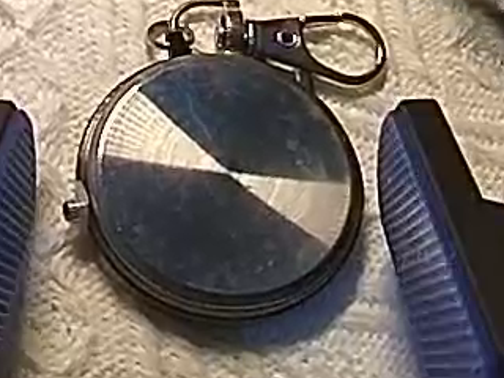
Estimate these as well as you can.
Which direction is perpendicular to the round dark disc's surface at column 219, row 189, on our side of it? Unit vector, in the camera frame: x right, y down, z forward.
(0.23, -0.32, -0.92)
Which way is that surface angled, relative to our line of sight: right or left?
Right.
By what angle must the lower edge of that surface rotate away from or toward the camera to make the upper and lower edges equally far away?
Turn it 19 deg away from the camera.
